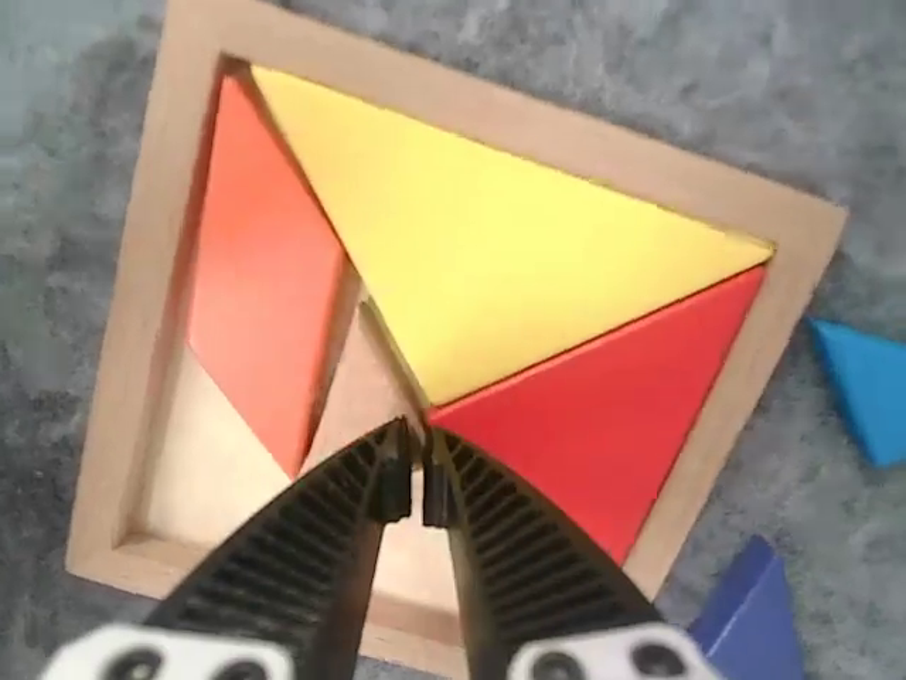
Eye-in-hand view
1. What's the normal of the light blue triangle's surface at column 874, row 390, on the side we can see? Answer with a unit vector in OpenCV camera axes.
x=-0.06, y=0.32, z=-0.95
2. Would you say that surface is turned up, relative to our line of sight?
no
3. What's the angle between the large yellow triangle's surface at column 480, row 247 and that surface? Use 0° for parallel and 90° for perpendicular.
4 deg
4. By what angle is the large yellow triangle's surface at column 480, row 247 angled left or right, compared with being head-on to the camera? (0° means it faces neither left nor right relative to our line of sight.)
left by 1 deg
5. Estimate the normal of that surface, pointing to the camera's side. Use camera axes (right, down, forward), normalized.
x=-0.05, y=0.24, z=-0.97
